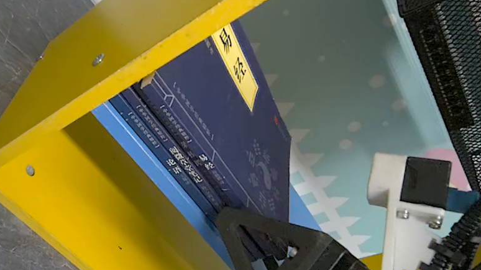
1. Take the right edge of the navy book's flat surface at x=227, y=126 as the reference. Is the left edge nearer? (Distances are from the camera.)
Yes.
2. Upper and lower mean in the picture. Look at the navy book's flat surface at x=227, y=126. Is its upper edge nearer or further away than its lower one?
Further away.
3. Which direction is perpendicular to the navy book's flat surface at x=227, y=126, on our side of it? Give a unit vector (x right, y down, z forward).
(0.88, -0.21, -0.42)
